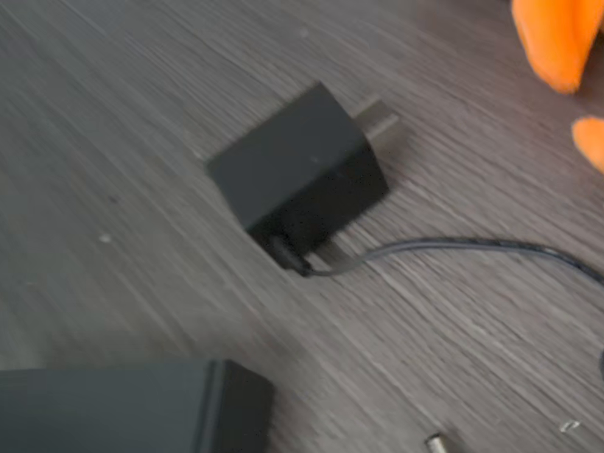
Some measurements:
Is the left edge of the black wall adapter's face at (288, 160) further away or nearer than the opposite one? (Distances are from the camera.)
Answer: Further away.
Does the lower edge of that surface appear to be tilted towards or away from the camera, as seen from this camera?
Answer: Towards.
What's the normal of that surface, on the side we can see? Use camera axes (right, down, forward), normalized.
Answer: x=-0.45, y=-0.55, z=-0.70
